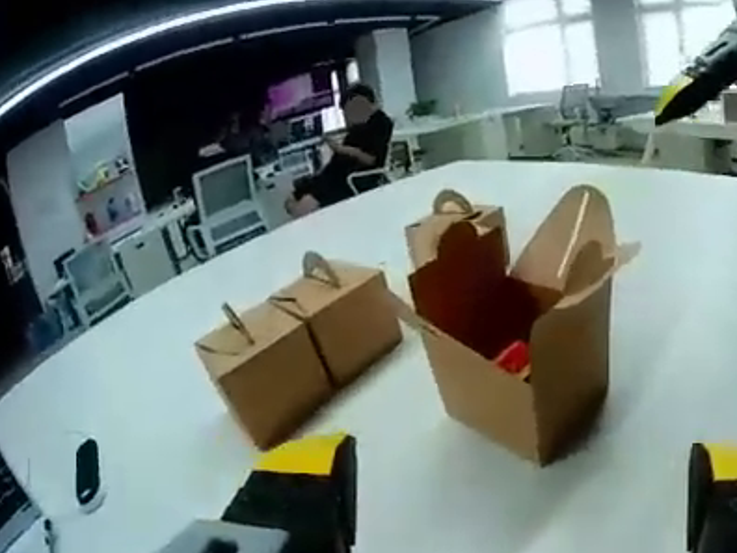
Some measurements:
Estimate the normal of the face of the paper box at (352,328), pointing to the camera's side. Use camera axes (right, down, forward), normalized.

x=0.60, y=0.14, z=-0.79

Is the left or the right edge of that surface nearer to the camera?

left

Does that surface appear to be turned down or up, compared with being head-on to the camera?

down

